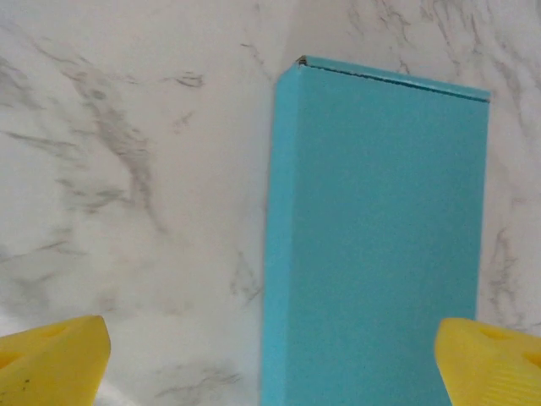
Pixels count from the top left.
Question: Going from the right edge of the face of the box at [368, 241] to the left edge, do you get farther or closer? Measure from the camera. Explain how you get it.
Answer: Normal (right, down, forward): x=0.32, y=0.02, z=-0.95
Result: Closer.

